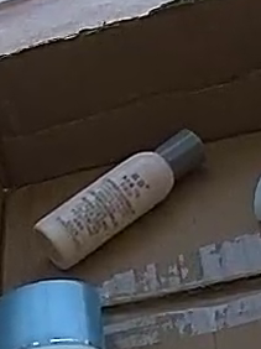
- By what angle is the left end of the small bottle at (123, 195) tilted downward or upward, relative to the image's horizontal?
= Down by 36°
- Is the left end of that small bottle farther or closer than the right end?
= Closer
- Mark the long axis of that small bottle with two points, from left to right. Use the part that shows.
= (46, 252) and (200, 139)
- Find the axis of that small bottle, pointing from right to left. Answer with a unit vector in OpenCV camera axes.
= (-0.74, 0.54, -0.40)
